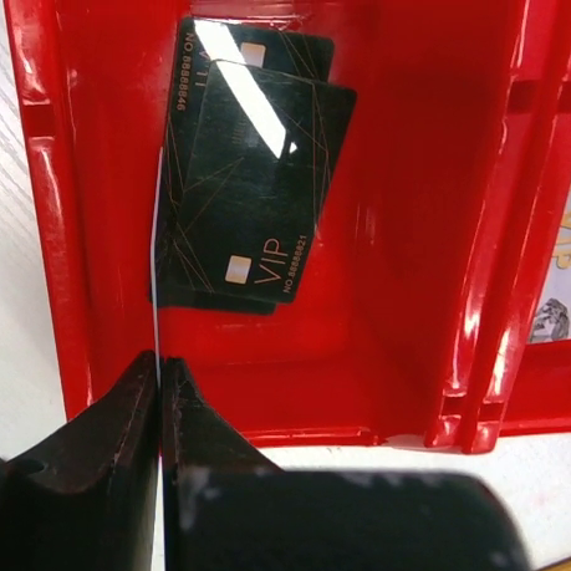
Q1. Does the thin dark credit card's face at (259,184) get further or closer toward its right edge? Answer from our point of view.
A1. Further

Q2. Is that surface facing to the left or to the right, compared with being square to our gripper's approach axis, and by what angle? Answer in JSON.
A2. {"direction": "right", "degrees": 3}

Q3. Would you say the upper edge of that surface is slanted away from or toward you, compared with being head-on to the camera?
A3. Toward

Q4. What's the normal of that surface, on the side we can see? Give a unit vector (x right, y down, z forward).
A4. x=0.20, y=0.40, z=-0.89

